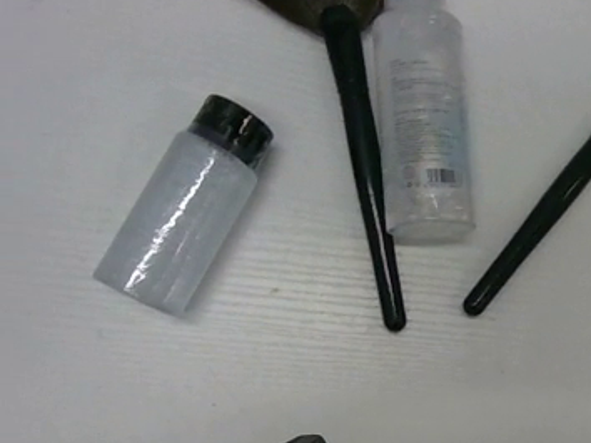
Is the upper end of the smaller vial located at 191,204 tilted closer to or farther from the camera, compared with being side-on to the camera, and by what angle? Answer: Farther by 6 degrees.
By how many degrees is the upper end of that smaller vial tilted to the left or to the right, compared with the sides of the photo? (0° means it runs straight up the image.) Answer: Right by 29 degrees.
